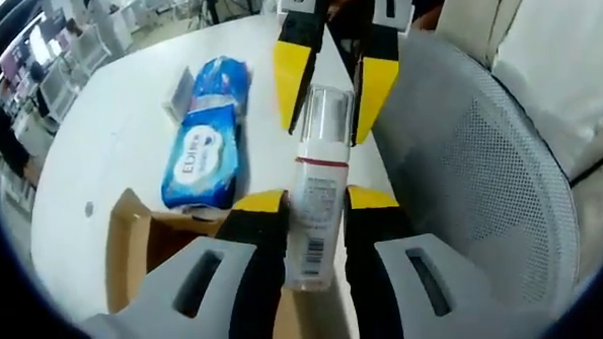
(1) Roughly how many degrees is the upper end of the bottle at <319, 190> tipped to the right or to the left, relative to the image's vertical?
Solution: 7 deg to the right
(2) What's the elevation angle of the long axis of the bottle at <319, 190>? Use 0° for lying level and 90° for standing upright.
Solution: 26 deg
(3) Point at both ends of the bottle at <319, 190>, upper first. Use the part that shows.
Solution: <331, 87> and <304, 290>
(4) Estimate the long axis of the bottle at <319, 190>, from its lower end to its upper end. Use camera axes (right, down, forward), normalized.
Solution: (0.13, -0.99, -0.02)
